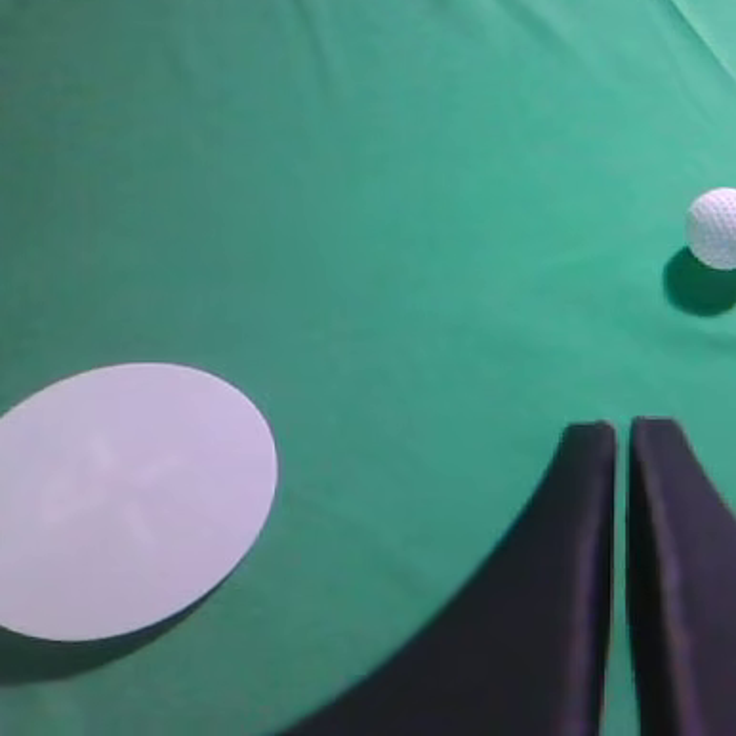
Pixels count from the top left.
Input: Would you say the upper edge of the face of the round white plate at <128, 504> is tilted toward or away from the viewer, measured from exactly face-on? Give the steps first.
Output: Normal (right, down, forward): x=-0.06, y=-0.56, z=-0.83
Result: Away
